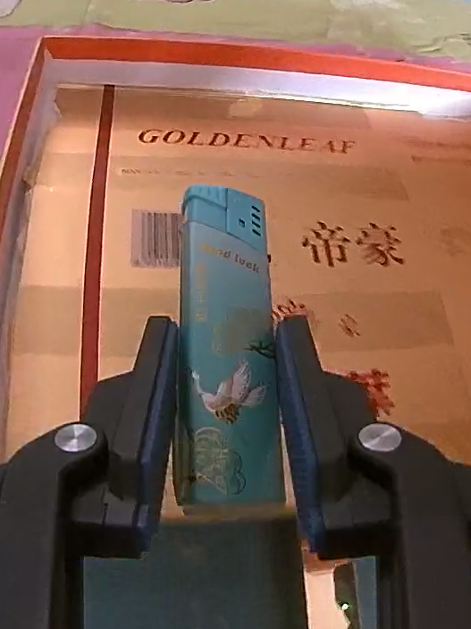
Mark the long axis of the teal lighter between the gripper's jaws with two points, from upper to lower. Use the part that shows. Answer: <223, 184> and <231, 513>
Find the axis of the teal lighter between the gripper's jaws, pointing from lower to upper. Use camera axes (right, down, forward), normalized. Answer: (-0.03, -0.91, 0.41)
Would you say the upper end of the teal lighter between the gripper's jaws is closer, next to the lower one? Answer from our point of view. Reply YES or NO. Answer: NO
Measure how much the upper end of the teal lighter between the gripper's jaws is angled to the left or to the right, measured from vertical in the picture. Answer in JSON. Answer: {"direction": "left", "degrees": 1}
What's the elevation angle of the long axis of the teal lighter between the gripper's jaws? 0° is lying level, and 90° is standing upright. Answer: 6°
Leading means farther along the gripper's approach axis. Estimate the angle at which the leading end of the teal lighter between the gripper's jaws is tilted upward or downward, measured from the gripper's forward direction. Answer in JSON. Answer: {"direction": "up", "degrees": 37}
